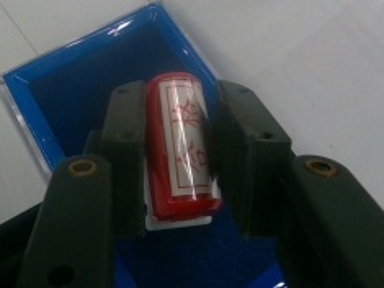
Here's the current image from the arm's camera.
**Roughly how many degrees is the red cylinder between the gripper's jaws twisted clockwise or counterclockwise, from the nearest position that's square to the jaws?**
counterclockwise by 4 deg

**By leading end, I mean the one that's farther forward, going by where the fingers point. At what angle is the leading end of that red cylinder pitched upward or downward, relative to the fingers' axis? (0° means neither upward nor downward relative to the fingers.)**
upward by 53 deg

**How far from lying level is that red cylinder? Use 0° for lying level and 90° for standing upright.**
3 deg

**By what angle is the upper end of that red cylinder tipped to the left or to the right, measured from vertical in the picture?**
to the left by 4 deg

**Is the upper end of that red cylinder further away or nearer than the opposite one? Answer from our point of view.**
further away

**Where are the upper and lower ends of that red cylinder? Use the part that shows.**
(172, 72) and (183, 220)

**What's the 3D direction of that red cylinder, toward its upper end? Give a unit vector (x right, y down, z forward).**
x=-0.08, y=-0.98, z=0.19

